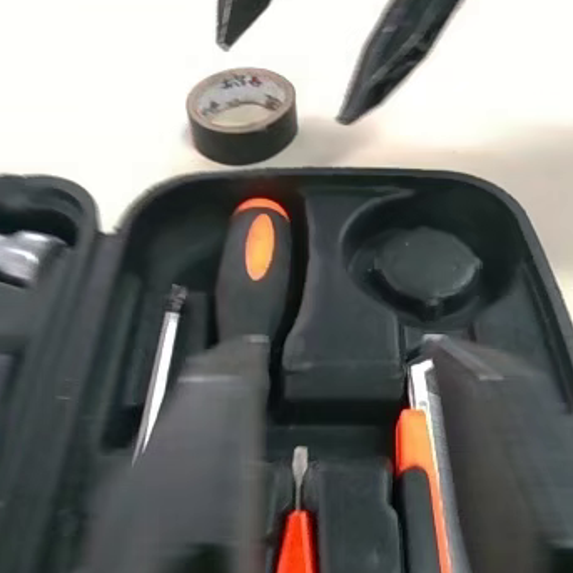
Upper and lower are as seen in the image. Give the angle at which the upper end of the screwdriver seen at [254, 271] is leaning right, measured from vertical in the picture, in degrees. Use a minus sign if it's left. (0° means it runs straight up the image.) 9
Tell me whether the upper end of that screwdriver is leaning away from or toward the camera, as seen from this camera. away
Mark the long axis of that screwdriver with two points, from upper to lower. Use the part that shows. [265, 198] and [243, 343]
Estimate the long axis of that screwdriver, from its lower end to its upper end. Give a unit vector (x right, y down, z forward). (0.08, -0.76, 0.65)
